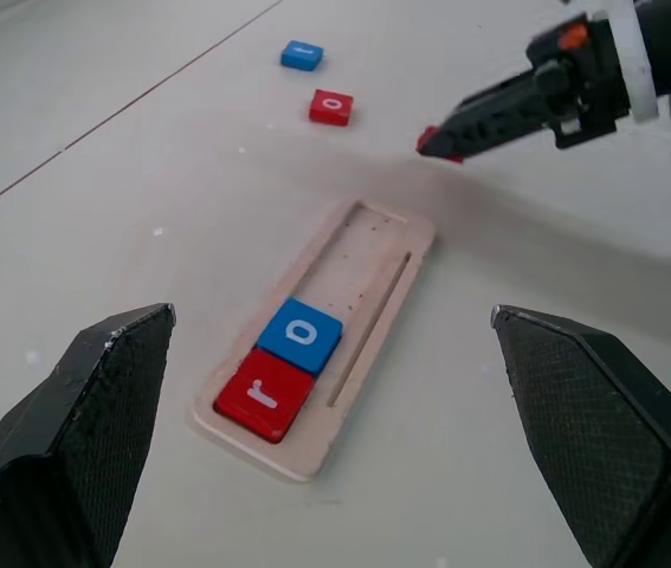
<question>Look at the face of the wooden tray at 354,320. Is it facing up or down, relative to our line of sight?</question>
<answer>Up</answer>
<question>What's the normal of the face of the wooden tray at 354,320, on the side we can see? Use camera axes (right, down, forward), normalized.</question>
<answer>x=0.11, y=-0.65, z=-0.75</answer>
